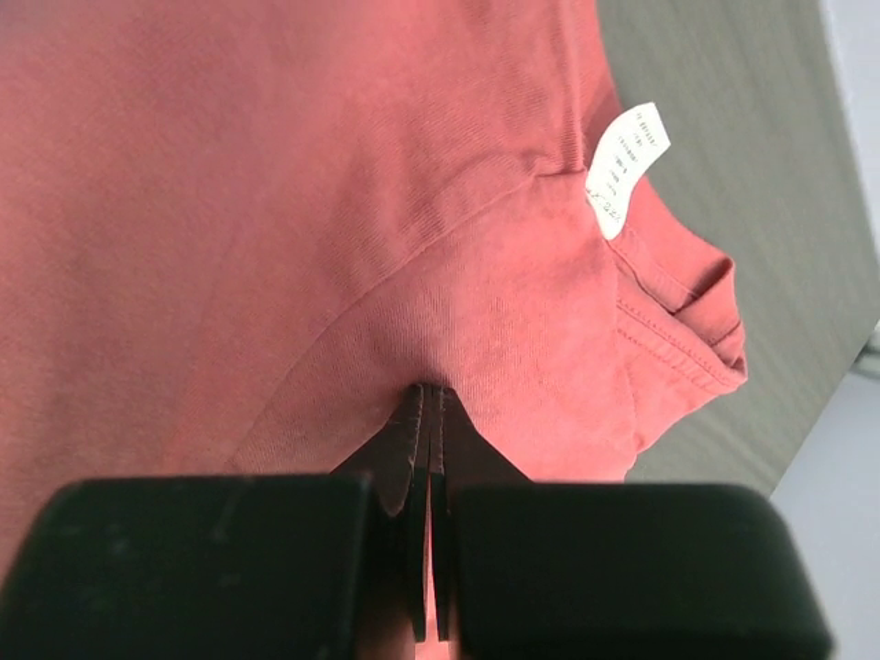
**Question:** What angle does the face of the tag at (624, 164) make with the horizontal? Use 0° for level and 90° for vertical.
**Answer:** 4 degrees.

